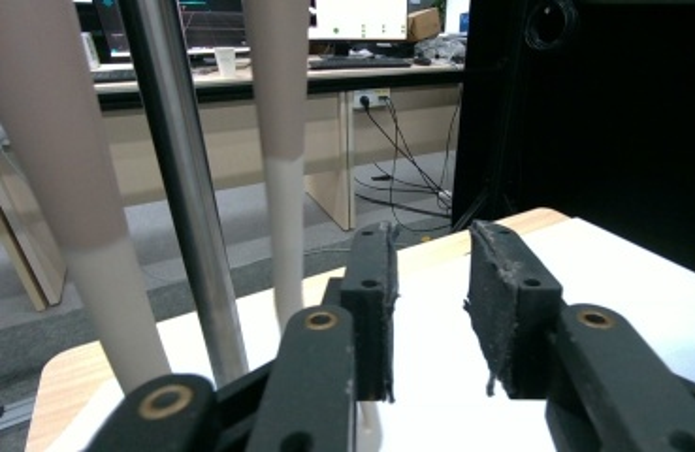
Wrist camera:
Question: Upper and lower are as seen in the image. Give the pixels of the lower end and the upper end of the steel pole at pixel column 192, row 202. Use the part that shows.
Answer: column 233, row 381 and column 148, row 0

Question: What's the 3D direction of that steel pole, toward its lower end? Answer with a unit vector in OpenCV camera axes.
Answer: [0.03, 0.89, 0.46]

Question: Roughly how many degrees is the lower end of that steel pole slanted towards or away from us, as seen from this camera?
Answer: away from us by 26°

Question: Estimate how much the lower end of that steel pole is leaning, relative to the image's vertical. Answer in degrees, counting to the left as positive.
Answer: -13

